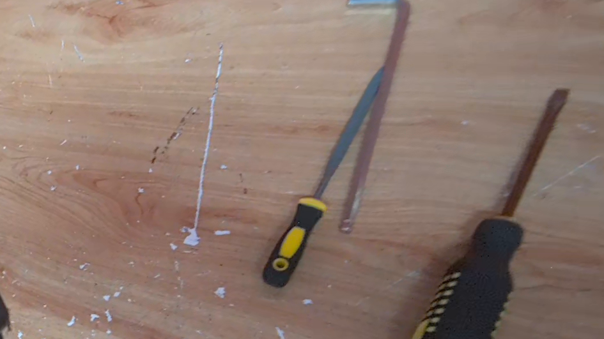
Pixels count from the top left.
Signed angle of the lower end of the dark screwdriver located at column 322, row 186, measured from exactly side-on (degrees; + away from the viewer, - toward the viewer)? -40
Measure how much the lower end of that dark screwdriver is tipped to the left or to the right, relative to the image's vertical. Left by 27°
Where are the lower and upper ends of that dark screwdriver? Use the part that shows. column 270, row 285 and column 382, row 68
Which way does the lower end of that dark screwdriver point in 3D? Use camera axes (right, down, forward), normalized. [-0.32, 0.71, -0.63]
